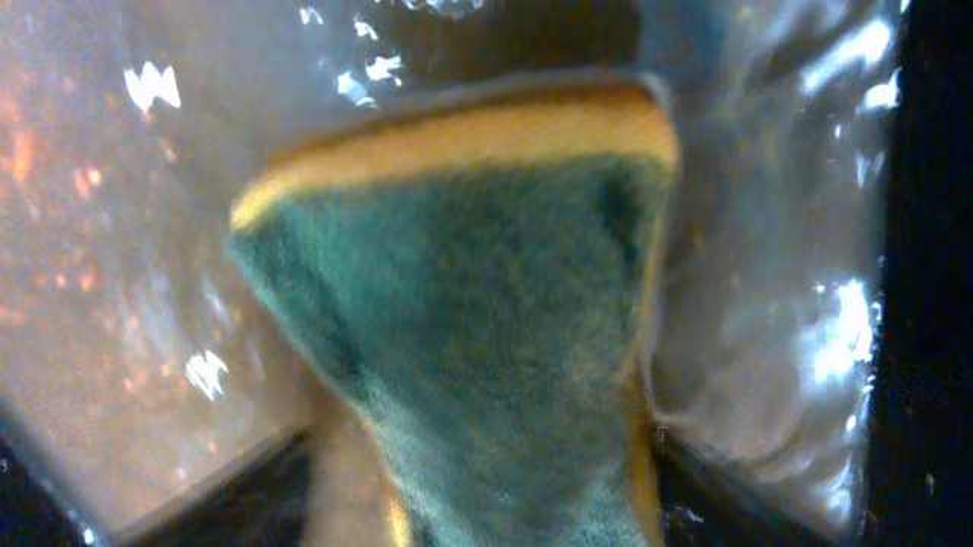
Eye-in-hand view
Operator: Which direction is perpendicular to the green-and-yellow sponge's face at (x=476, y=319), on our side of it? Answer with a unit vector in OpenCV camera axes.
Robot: x=-0.08, y=0.37, z=-0.92
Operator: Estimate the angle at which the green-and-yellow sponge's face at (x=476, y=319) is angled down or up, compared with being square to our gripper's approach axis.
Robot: up by 3 degrees
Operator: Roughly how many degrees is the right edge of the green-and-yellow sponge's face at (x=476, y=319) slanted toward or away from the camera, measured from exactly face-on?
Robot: toward the camera by 6 degrees
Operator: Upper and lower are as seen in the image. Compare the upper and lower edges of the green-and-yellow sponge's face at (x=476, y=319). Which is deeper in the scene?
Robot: the lower edge
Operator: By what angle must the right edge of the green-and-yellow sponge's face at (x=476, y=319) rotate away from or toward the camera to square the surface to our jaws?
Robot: turn it away from the camera by 5 degrees
